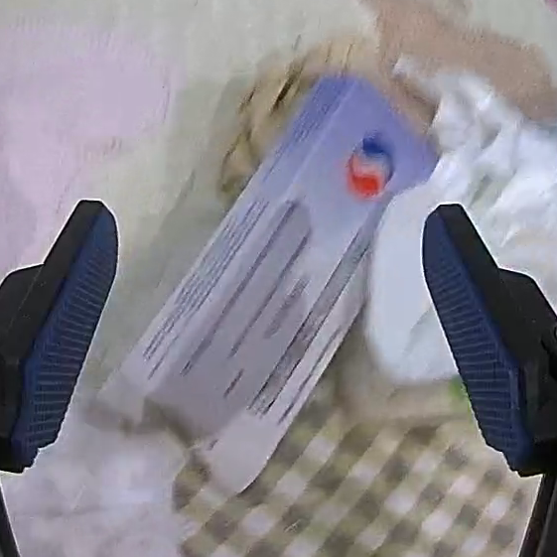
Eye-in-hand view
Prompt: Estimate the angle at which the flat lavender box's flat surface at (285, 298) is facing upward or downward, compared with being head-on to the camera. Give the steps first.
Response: Normal (right, down, forward): x=0.45, y=0.19, z=-0.87
Result: Downward by 14 deg

